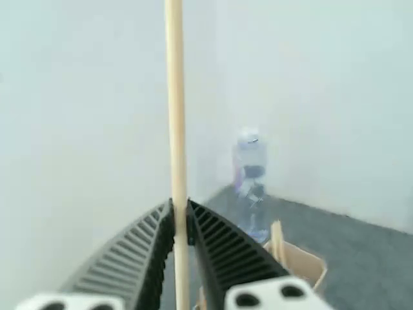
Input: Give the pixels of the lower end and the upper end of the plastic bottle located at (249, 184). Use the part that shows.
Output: (253, 242) and (246, 128)
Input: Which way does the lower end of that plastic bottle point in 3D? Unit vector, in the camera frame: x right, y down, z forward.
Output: [0.10, 0.95, 0.31]
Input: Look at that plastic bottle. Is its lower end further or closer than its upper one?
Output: Further.
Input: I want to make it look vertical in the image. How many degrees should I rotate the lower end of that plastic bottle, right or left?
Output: Turn it 3 degrees left.
